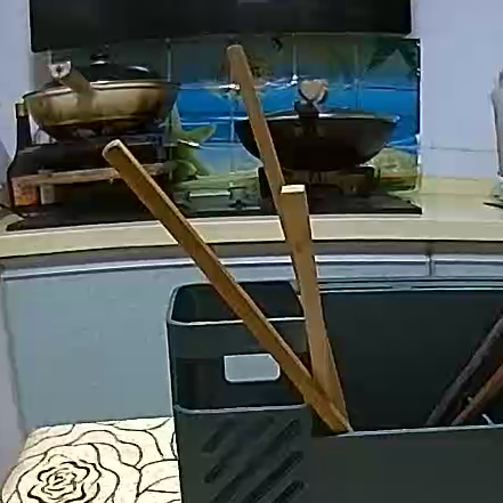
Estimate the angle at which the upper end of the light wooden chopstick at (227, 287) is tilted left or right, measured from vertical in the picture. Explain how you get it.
Ends: upper (108, 143); lower (344, 433)
Result: left by 39°
